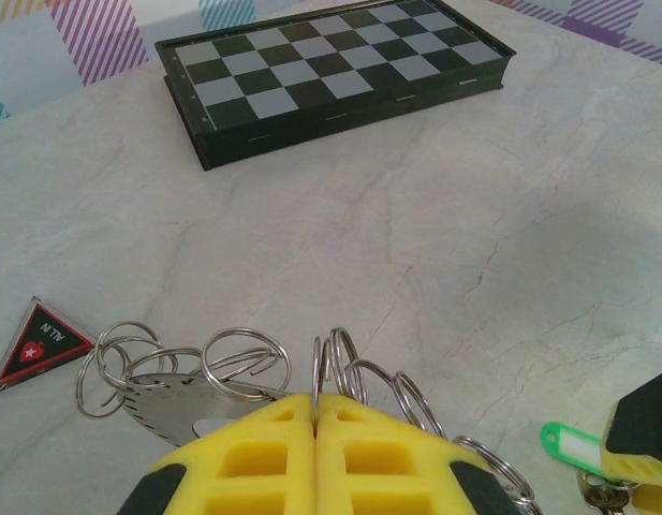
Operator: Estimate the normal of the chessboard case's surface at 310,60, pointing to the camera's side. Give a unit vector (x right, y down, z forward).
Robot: (0.04, -0.59, -0.80)
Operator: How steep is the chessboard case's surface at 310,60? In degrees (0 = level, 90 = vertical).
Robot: 0°.
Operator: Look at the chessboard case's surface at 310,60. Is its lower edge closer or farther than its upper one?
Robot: Closer.
